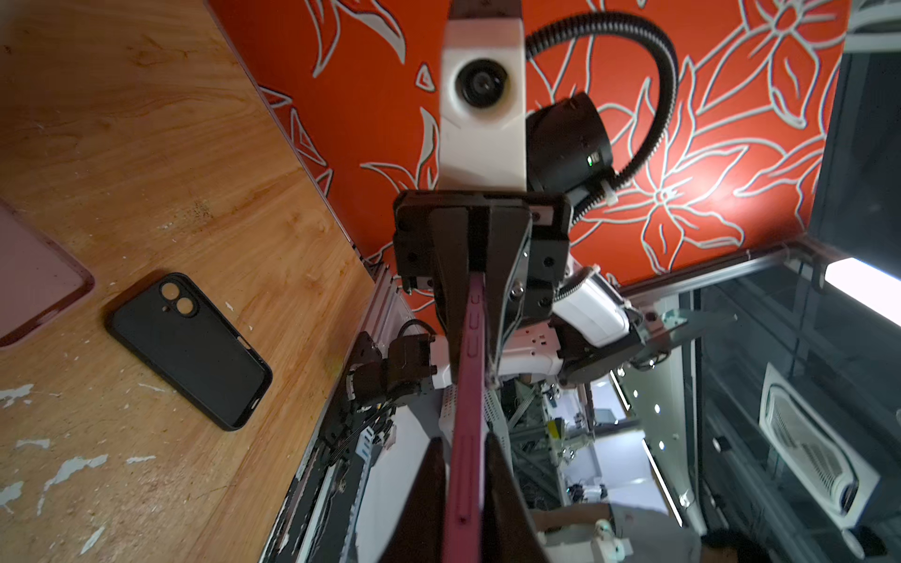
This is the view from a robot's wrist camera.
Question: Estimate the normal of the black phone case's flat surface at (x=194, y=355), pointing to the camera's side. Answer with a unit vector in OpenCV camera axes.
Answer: [0.92, -0.30, -0.24]

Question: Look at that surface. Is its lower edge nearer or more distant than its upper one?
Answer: Nearer.

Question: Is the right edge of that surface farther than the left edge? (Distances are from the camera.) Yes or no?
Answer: Yes.

